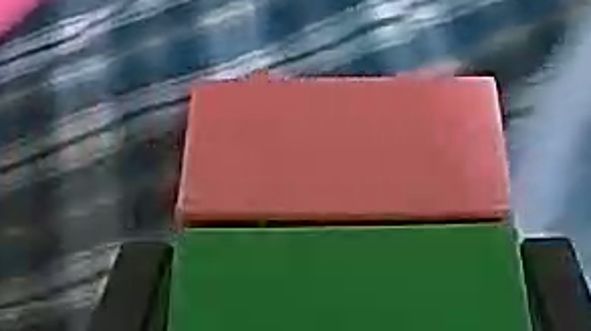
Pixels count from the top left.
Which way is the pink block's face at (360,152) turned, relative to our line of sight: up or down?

Up

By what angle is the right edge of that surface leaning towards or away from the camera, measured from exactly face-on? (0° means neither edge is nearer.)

Towards by 2 deg

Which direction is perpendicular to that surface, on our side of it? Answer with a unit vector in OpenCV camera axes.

x=-0.07, y=-0.63, z=-0.78

